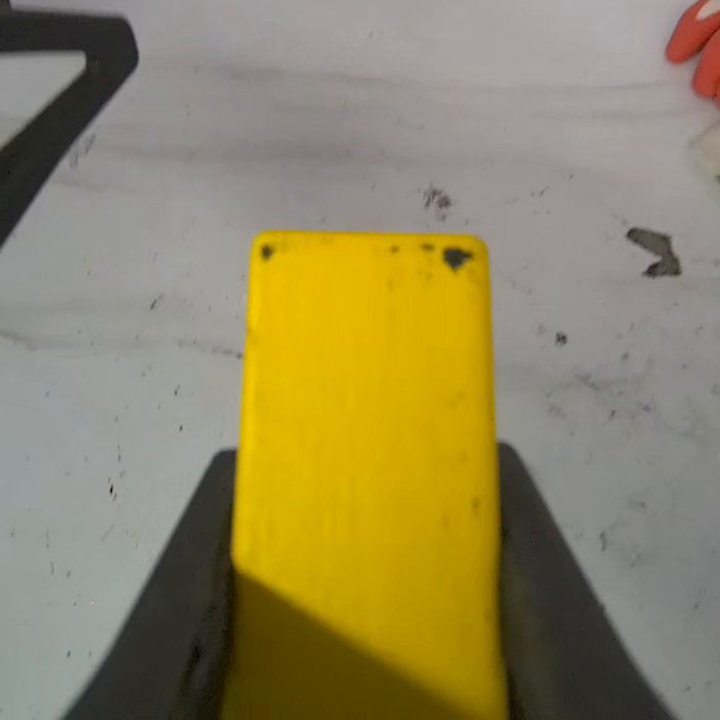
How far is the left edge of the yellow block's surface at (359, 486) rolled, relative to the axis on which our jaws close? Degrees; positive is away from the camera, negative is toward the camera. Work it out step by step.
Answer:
Normal (right, down, forward): x=0.02, y=-0.07, z=-1.00
Line between the fingertips: x=1.00, y=-0.01, z=0.01
Result: 0
